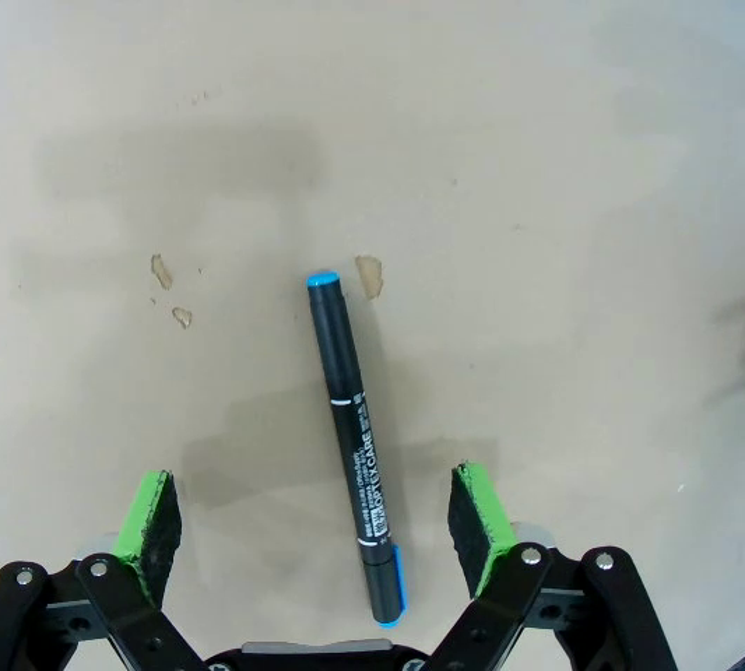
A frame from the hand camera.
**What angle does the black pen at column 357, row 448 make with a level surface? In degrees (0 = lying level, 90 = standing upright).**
0°

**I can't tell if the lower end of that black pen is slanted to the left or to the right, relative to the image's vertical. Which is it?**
To the right

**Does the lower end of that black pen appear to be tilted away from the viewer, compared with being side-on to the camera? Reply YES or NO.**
YES

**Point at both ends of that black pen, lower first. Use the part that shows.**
column 392, row 625 and column 319, row 272

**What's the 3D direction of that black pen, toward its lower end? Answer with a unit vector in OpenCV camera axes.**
(0.19, 0.94, 0.28)

